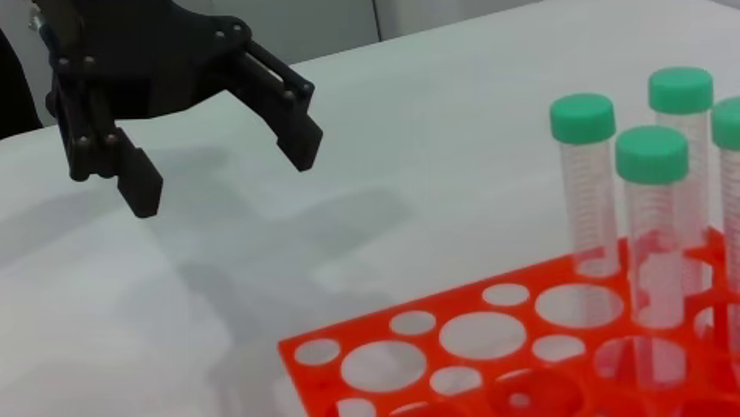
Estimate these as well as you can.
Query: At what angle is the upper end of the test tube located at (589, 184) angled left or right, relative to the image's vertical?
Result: 5 degrees left
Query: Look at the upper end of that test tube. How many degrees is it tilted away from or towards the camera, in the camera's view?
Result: 36 degrees towards the camera
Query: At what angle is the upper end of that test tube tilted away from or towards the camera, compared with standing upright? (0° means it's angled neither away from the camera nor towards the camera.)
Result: 8 degrees towards the camera
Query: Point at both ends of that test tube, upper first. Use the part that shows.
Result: (580, 94) and (598, 276)
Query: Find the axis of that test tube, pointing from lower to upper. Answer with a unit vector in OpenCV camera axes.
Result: (-0.17, -0.79, -0.58)
